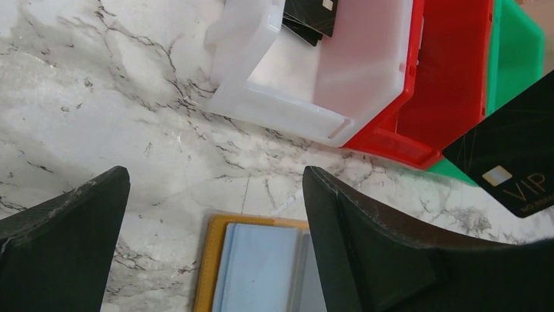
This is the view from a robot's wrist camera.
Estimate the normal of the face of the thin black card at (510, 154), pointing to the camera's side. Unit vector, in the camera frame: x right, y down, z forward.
x=-0.54, y=0.35, z=-0.76
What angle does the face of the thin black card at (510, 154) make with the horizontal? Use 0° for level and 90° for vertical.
74°
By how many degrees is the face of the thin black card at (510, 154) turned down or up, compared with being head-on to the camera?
down by 20°
